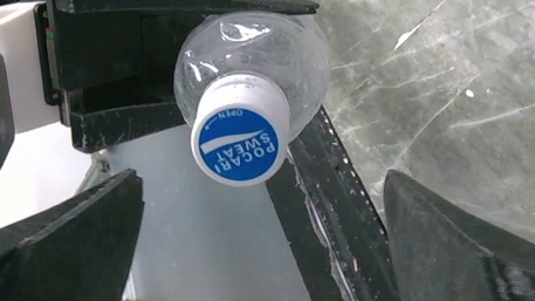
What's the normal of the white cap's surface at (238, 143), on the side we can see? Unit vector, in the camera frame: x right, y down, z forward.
(-0.05, 0.41, -0.91)
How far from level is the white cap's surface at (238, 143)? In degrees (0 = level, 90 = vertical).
54°
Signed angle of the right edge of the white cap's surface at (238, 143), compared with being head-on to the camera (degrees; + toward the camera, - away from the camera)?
7
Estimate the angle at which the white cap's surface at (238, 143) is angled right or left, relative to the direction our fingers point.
left by 1°
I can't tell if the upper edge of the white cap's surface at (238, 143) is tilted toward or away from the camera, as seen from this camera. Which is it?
toward
